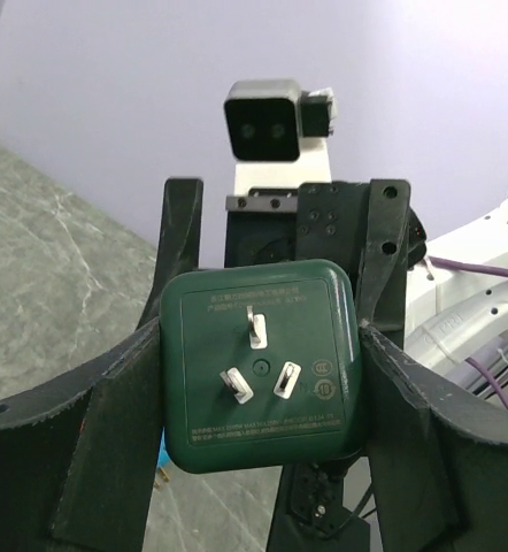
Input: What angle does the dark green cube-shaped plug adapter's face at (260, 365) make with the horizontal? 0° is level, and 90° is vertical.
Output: 58°
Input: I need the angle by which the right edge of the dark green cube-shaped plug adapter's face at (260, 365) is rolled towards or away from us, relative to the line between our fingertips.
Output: 0°
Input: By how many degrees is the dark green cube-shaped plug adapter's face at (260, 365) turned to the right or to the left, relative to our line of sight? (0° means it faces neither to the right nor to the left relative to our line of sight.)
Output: left by 4°
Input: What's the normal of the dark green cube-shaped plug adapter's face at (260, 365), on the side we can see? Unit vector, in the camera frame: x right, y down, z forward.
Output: (-0.08, -0.23, -0.97)
